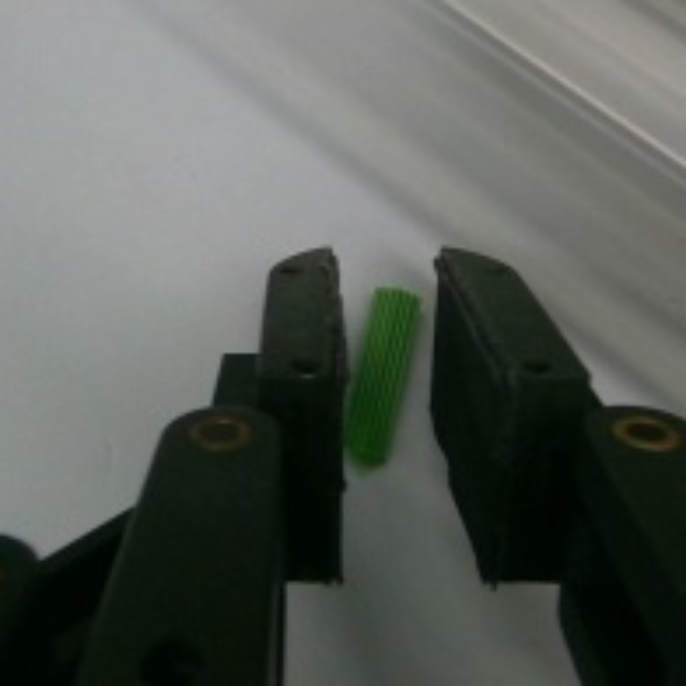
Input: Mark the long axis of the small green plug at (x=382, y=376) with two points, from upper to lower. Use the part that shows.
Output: (x=401, y=288) and (x=362, y=466)
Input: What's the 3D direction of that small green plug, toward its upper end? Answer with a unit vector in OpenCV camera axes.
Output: x=0.23, y=-0.96, z=0.13
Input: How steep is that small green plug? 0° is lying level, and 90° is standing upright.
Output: 1°
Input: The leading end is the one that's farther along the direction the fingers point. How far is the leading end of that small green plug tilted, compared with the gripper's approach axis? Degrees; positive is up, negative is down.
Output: 59
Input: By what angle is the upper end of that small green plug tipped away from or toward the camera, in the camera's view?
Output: Away by 6°
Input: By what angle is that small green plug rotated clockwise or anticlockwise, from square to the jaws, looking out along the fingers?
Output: Clockwise by 15°
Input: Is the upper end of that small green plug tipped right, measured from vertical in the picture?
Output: Yes
